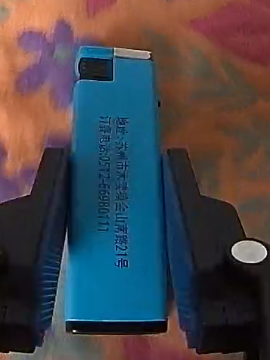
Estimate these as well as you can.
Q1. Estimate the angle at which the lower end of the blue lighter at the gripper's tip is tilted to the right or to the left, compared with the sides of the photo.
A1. 0°.

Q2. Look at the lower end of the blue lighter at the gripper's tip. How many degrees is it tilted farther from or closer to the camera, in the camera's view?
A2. 23° closer.

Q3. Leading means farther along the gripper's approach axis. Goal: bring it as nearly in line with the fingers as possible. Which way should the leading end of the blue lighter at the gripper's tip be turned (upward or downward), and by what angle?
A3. Turn it 36° down.

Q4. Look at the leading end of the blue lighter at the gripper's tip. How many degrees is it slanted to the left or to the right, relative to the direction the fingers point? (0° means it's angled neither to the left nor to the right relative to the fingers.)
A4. 0°.

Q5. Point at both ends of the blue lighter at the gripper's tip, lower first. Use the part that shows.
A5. [116, 334] and [114, 47]

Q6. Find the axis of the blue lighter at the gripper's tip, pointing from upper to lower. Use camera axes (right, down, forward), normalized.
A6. (0.03, 0.93, -0.37)

